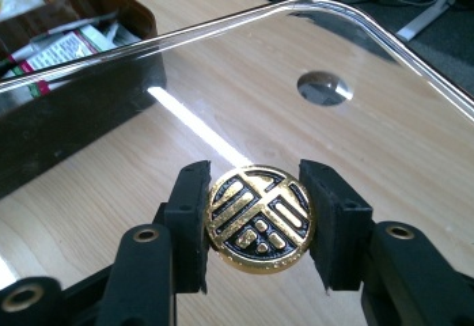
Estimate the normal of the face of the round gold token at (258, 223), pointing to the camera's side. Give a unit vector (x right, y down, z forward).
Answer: [-0.01, -0.54, -0.84]
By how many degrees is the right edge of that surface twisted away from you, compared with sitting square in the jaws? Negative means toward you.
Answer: -2
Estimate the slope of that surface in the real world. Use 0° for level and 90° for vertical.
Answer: 3 degrees
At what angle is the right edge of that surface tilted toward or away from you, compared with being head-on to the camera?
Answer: Away from me by 4 degrees
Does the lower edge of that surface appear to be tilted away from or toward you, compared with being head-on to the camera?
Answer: Toward me
